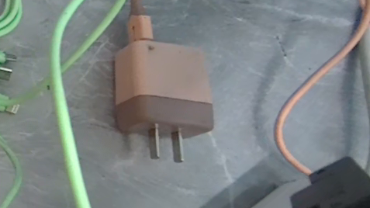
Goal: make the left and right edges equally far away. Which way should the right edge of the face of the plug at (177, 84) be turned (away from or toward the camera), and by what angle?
turn it toward the camera by 36 degrees
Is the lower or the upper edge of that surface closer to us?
the lower edge
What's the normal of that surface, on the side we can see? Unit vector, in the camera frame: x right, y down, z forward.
x=0.57, y=-0.28, z=-0.77
